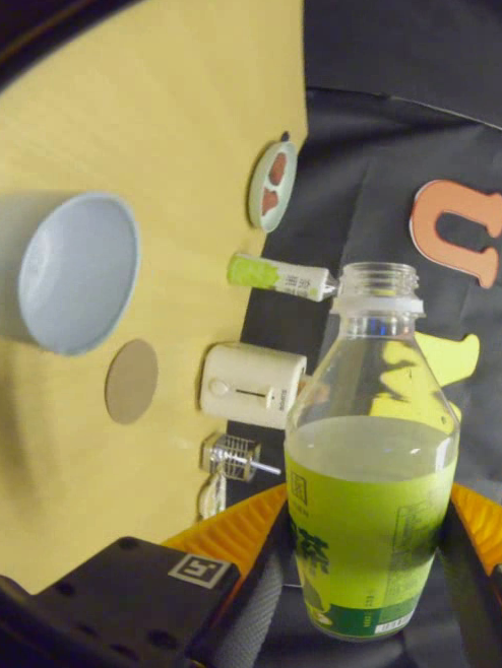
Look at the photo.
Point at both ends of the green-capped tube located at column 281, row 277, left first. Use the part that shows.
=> column 227, row 267 and column 336, row 289
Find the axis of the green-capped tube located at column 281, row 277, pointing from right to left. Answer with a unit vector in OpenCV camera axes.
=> (-0.97, -0.23, 0.13)
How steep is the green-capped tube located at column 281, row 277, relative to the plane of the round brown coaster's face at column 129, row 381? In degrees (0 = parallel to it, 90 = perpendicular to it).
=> 82°
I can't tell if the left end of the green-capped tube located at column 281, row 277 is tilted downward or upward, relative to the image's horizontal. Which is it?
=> Up
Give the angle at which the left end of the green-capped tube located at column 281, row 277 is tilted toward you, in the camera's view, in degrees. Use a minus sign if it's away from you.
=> -5
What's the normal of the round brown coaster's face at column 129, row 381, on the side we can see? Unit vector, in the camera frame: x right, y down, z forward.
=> (0.95, 0.17, -0.25)
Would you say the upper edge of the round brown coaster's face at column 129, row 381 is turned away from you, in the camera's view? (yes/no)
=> No
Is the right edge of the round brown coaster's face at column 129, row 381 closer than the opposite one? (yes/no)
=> No
